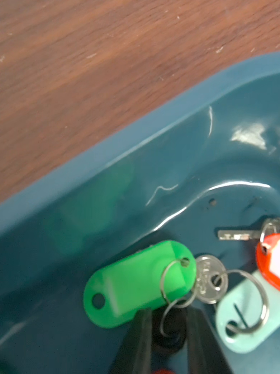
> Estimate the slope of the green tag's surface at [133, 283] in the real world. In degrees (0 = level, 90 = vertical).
4°
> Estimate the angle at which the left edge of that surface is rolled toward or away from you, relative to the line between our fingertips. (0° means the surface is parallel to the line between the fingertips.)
toward me by 2°
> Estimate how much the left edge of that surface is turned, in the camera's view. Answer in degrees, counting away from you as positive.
5
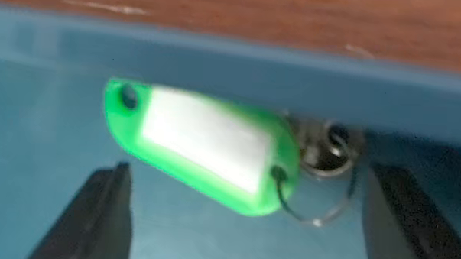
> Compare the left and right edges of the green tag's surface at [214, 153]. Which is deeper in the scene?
the left edge
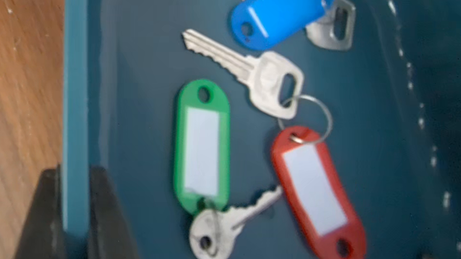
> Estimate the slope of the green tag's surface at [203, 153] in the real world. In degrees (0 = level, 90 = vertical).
3°
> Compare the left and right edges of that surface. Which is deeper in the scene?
the right edge
